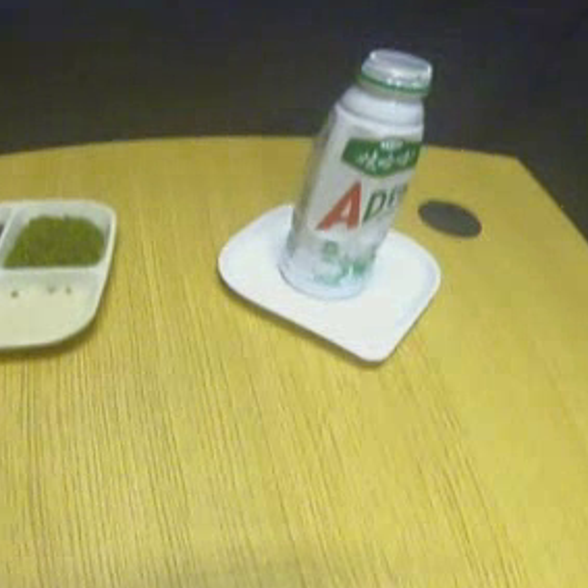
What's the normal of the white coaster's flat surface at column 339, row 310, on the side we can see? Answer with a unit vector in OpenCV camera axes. (0.17, -0.71, -0.69)
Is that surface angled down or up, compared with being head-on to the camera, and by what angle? Up by 45°.
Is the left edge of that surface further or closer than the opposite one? Closer.
